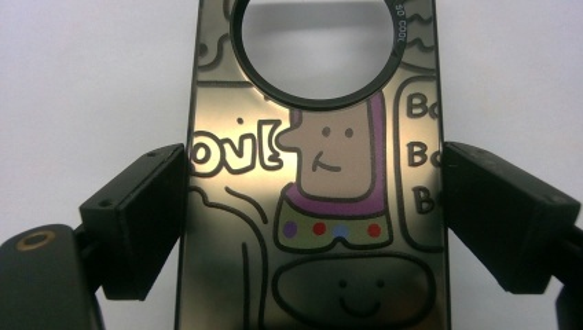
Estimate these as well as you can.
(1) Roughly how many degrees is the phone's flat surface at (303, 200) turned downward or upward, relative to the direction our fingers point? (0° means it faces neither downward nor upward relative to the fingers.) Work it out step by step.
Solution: Normal (right, down, forward): (-0.01, -0.15, -0.99)
Fingers: (-0.01, -0.31, 0.95)
Result: Upward by 27 degrees
